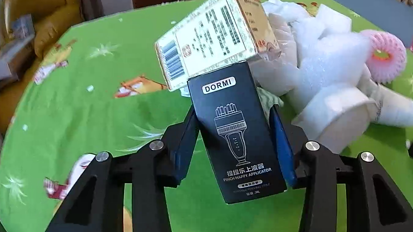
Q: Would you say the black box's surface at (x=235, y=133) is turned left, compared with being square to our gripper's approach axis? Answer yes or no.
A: yes
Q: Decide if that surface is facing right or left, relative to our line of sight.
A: left
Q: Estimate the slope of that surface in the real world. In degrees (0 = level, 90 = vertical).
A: 41°
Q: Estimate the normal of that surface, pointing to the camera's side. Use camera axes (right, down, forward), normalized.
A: (-0.30, 0.05, -0.95)
